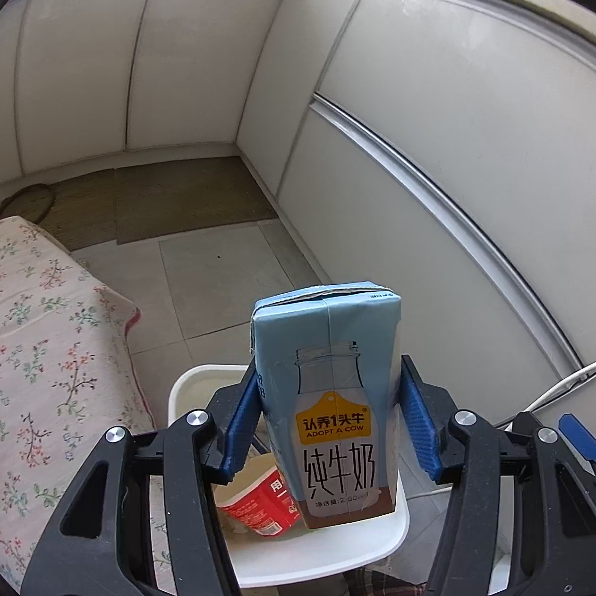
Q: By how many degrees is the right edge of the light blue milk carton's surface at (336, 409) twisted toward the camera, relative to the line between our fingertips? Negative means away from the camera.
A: -7
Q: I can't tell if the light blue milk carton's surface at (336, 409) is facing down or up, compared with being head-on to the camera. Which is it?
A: Down
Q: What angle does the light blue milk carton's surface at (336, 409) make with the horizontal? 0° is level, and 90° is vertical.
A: 50 degrees
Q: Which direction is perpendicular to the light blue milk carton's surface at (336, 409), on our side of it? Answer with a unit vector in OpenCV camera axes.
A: (0.02, 0.20, -0.98)
